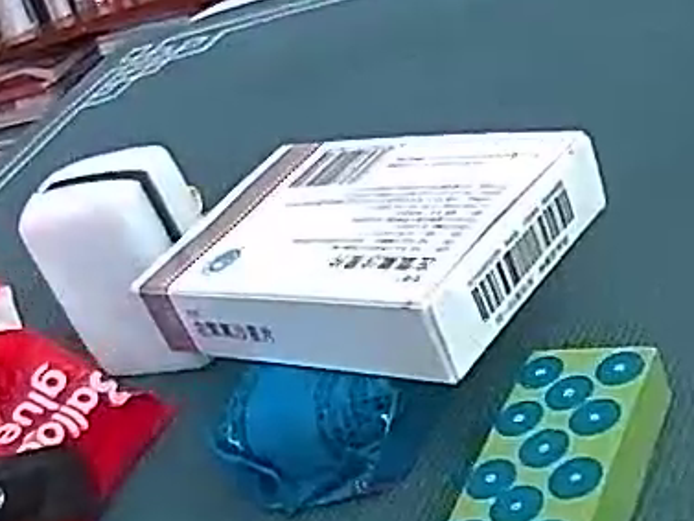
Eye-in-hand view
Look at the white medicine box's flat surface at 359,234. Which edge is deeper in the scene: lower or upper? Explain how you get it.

Normal (right, down, forward): x=-0.41, y=-0.81, z=-0.42
Result: the upper edge

